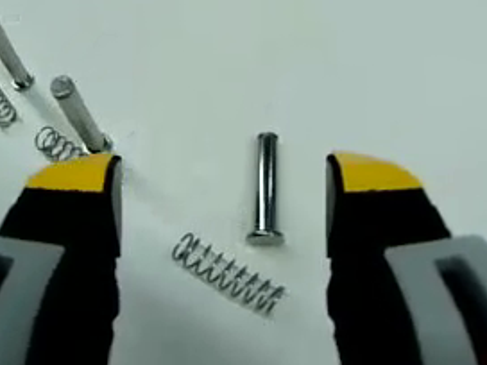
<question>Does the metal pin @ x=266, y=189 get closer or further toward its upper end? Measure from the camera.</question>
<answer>further</answer>
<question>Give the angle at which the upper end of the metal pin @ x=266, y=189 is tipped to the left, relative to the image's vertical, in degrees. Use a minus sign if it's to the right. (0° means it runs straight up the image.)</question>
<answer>-2</answer>
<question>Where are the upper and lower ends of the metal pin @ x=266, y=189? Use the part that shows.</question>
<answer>x=267, y=133 and x=264, y=246</answer>
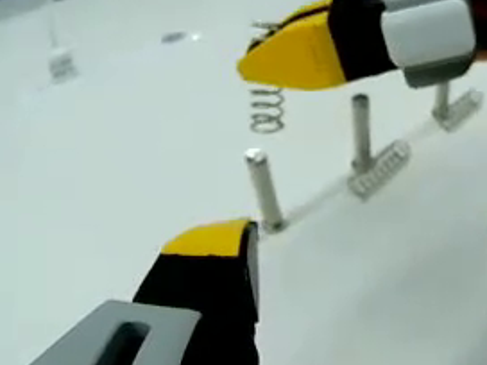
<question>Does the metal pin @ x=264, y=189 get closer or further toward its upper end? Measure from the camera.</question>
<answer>closer</answer>
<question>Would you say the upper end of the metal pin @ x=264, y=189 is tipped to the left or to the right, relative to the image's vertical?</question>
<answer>left</answer>
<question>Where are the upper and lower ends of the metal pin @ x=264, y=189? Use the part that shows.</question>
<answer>x=253, y=148 and x=277, y=230</answer>
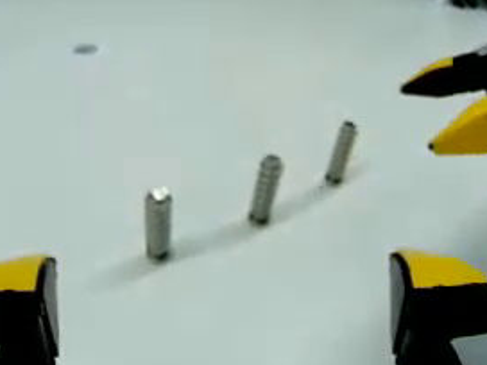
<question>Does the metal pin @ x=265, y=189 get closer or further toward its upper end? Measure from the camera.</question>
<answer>closer</answer>
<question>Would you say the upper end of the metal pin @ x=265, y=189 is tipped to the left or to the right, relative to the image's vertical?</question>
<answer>right</answer>
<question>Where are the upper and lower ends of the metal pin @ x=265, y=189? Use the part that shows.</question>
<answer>x=273, y=154 and x=257, y=224</answer>
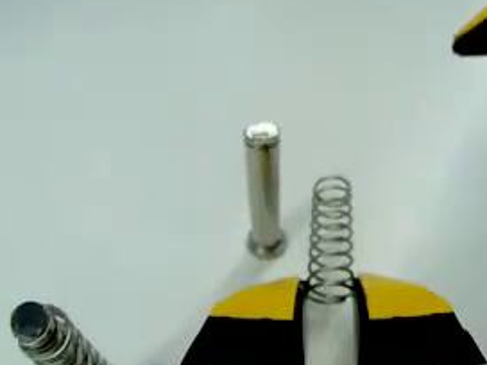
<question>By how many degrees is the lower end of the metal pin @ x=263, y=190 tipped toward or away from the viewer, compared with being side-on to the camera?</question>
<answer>away by 47 degrees</answer>
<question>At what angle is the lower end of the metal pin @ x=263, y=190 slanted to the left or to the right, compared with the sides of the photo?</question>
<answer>right by 2 degrees</answer>
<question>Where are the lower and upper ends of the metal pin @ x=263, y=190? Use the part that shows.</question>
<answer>x=266, y=258 and x=262, y=122</answer>
